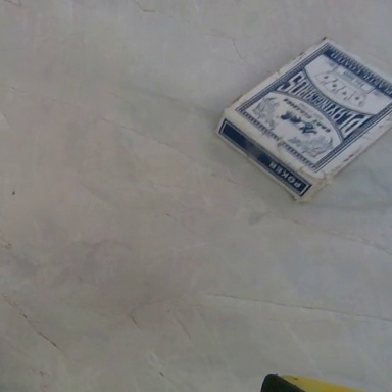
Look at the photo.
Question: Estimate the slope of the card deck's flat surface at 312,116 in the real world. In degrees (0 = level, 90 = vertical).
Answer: 1 degree.

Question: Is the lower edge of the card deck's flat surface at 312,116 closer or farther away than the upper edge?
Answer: Closer.

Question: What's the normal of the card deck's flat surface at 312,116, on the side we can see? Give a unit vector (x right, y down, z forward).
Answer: x=0.22, y=-0.51, z=-0.83

